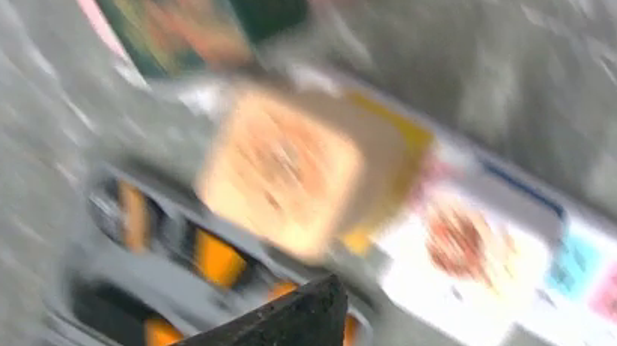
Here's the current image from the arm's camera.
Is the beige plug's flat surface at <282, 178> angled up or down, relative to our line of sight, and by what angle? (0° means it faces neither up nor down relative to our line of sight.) down by 9°
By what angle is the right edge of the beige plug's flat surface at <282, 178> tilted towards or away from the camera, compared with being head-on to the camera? towards by 26°
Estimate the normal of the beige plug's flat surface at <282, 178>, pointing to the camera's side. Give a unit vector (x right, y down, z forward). x=-0.40, y=0.14, z=-0.91
